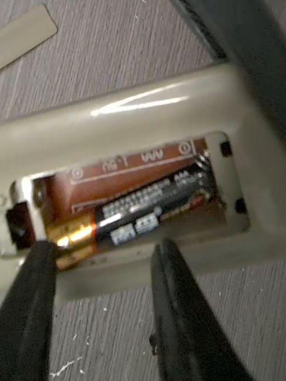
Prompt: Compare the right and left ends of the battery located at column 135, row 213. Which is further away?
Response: the left end

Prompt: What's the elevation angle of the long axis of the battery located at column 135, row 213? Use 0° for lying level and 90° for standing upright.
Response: 10 degrees

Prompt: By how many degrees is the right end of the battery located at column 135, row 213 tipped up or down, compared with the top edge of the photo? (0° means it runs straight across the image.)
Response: up by 25 degrees

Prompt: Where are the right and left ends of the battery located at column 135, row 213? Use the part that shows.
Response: column 215, row 175 and column 51, row 252

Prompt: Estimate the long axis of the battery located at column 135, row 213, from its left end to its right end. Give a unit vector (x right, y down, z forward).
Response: (0.91, -0.39, -0.12)

